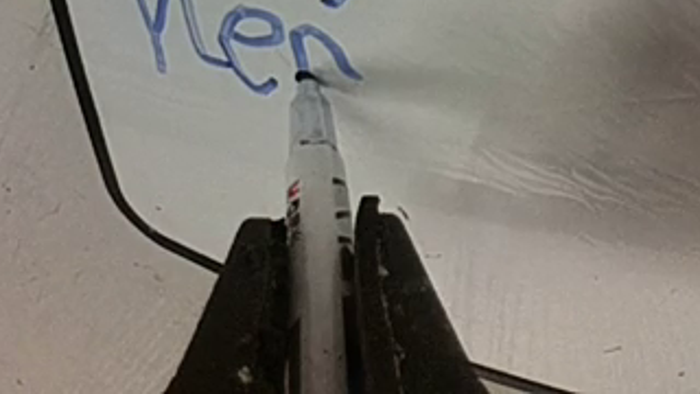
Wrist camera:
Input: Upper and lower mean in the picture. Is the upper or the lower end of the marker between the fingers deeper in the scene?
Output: upper
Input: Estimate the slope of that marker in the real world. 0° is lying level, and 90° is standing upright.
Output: 41°
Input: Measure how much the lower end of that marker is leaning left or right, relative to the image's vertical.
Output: right by 2°
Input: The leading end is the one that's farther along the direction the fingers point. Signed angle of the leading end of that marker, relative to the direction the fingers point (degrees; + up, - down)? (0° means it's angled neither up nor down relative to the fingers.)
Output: -18
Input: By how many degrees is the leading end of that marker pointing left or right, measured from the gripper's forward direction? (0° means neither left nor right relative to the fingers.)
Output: left by 1°
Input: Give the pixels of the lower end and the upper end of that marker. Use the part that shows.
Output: <322, 393> and <312, 75>
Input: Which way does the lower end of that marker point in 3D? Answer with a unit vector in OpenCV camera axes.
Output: (0.06, 0.54, -0.84)
